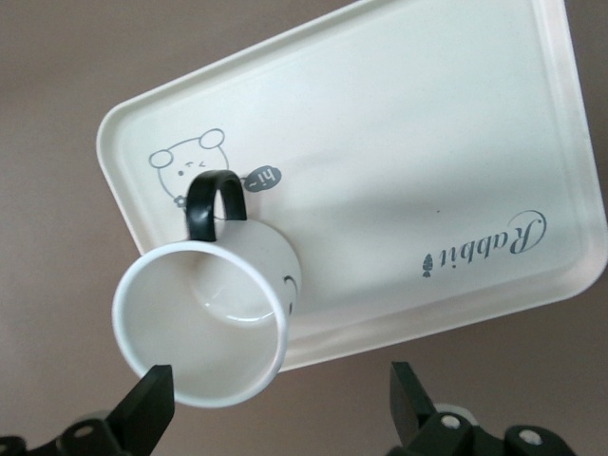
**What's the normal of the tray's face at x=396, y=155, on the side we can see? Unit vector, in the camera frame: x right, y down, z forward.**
x=-0.11, y=0.23, z=-0.97

